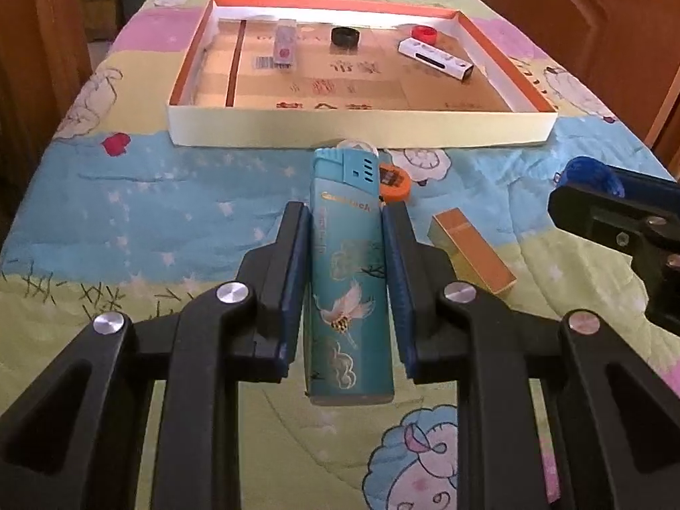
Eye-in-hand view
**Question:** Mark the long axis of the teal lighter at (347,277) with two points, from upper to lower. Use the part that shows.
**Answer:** (346,146) and (349,405)

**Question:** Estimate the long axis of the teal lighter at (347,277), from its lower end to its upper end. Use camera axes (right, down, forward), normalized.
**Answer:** [0.00, -0.94, 0.33]

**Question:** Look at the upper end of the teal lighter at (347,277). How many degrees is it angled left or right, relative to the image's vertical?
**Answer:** left by 1°

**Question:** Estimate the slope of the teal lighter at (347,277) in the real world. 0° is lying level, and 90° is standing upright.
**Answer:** 17°

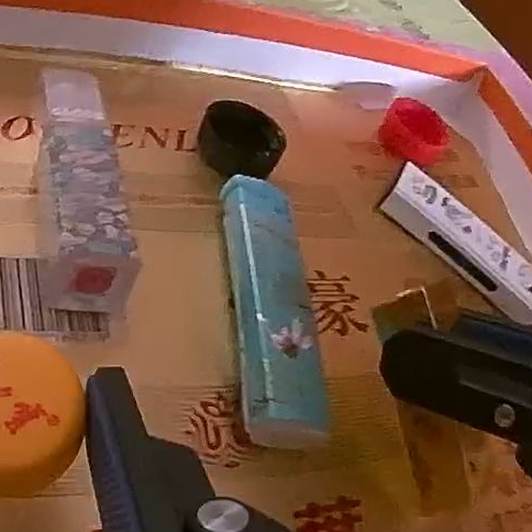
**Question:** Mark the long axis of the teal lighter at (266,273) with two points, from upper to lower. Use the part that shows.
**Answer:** (231,97) and (289,452)

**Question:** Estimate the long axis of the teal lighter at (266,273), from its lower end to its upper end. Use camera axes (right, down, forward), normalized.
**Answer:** [-0.13, -0.75, 0.64]

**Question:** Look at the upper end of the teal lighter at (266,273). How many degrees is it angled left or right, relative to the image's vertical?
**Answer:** left by 9°

